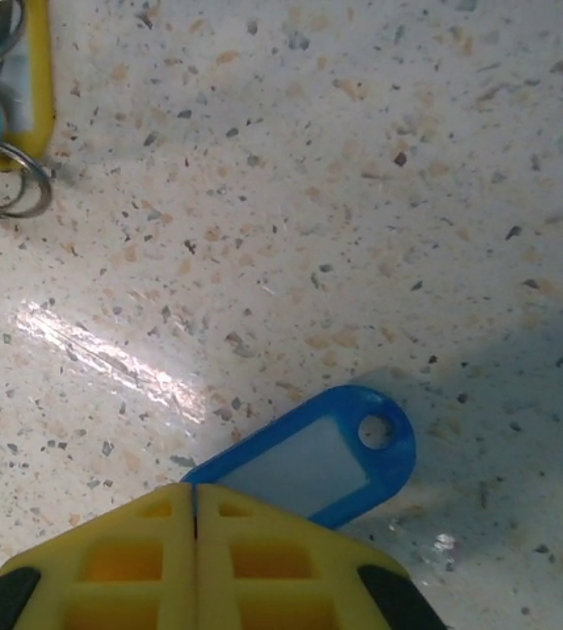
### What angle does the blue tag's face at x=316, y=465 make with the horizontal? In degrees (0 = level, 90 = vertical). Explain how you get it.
Normal (right, down, forward): (-0.05, -0.01, -1.00)
Up: (-0.13, 0.15, -0.98)
Result: 10°

